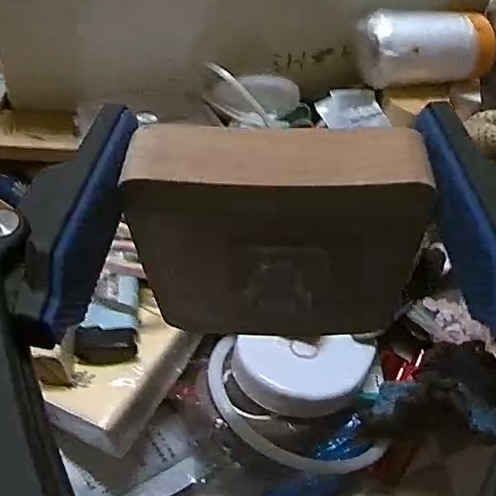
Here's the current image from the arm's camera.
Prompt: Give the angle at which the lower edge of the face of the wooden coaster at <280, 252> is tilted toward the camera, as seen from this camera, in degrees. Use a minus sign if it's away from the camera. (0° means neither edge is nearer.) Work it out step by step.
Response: Normal (right, down, forward): [-0.04, 0.80, -0.59]
Result: -54

